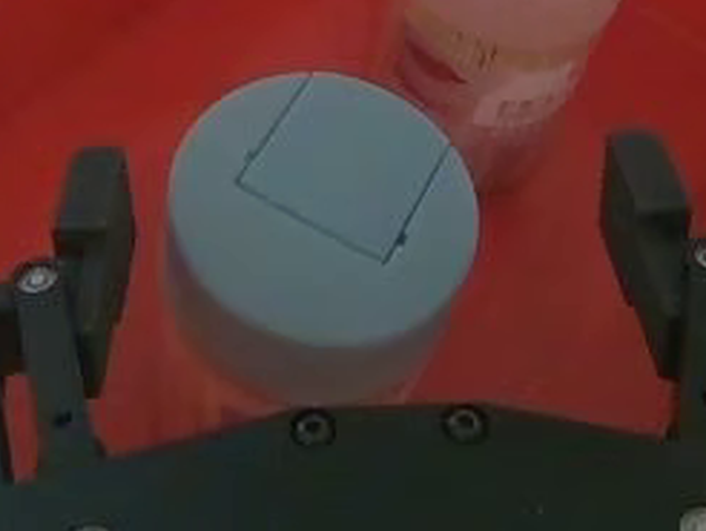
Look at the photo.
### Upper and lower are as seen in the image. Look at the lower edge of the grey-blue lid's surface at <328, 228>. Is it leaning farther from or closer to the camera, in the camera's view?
Closer

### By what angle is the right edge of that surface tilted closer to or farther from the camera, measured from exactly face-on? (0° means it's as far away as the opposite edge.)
Farther by 6 degrees

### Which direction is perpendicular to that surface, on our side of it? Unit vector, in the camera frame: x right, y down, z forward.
[0.10, -0.47, -0.87]

